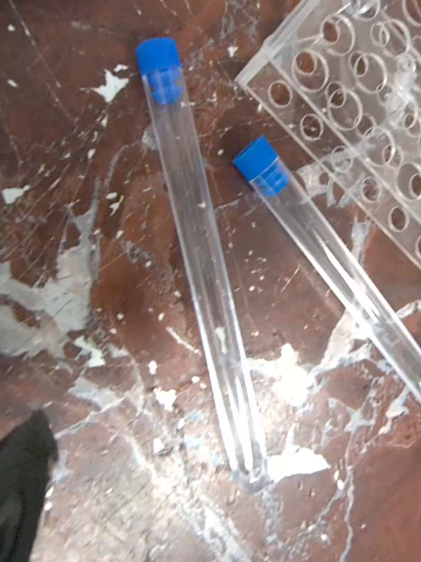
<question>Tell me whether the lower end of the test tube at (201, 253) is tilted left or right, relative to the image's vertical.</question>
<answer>right</answer>
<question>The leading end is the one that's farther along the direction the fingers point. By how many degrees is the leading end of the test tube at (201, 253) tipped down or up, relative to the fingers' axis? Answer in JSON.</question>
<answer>{"direction": "up", "degrees": 64}</answer>
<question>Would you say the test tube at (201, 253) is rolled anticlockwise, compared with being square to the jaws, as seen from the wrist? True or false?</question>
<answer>true</answer>
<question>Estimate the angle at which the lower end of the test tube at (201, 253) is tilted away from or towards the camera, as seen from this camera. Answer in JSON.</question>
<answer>{"direction": "away", "degrees": 7}</answer>
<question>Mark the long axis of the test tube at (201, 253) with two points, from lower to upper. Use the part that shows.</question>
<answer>(254, 487) and (154, 38)</answer>
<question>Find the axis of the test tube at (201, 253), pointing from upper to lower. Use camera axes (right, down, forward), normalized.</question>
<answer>[0.24, 0.96, 0.16]</answer>
